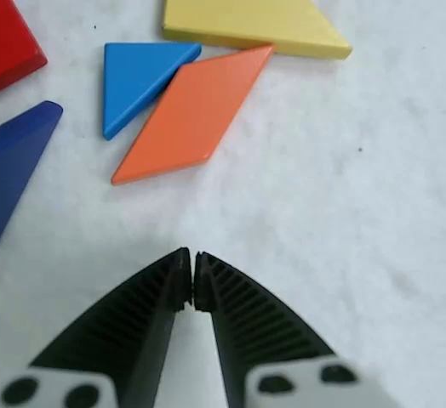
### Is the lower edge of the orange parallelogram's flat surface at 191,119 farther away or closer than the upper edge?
closer

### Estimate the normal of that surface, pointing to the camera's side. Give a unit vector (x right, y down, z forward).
x=0.07, y=-0.09, z=-0.99

